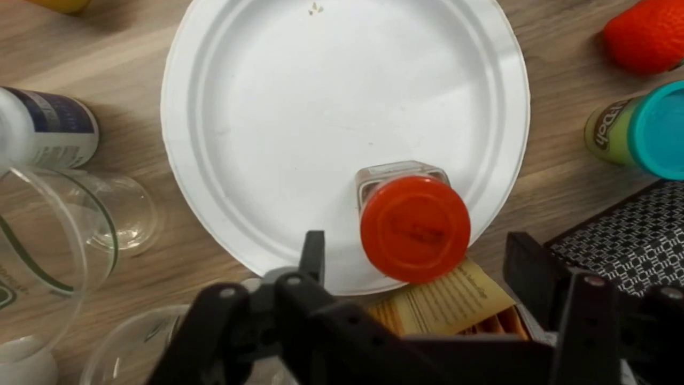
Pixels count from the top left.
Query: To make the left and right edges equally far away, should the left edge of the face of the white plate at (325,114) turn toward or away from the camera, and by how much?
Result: turn it 2 degrees toward the camera
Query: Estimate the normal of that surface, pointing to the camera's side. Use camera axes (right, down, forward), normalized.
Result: x=0.00, y=0.14, z=-0.99
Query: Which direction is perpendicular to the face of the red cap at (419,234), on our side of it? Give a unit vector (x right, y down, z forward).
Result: x=-0.03, y=0.19, z=-0.98
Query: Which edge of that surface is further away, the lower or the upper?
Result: lower
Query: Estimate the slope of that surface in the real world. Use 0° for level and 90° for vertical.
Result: 3 degrees
